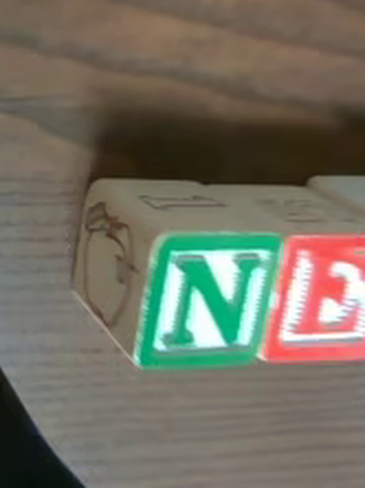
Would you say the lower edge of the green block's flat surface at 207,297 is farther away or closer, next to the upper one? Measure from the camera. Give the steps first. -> Normal (right, down, forward): x=0.51, y=0.41, z=-0.76
Result: farther away
